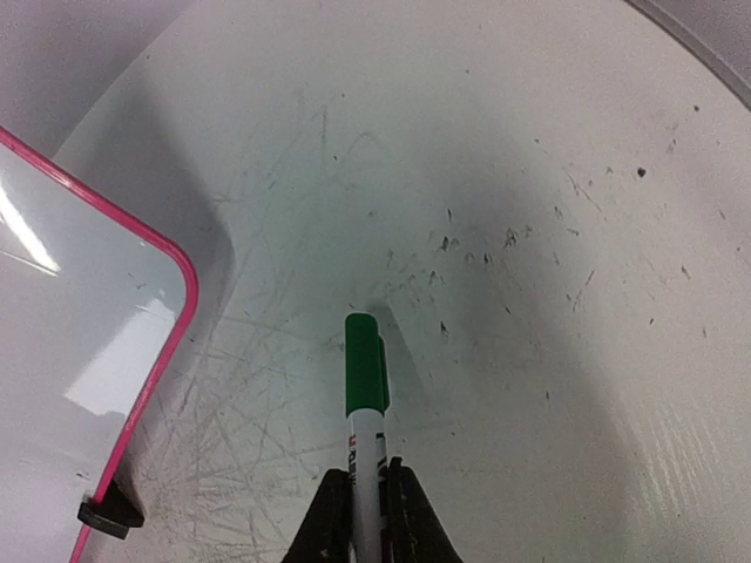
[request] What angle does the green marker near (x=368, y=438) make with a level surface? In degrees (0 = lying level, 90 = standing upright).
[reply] 39°
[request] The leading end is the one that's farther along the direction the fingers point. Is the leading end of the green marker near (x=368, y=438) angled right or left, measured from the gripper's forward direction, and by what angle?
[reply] 1° left
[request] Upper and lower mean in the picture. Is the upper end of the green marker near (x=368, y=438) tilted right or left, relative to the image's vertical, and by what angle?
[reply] 2° left
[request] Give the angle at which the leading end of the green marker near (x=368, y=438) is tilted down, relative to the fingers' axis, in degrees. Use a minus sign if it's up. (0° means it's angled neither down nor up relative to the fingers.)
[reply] -4
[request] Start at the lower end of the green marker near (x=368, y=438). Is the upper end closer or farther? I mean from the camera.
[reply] farther
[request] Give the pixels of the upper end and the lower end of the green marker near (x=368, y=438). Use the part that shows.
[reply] (x=364, y=313) and (x=371, y=562)
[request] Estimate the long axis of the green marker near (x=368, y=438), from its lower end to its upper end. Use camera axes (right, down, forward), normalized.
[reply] (-0.04, -0.50, 0.86)
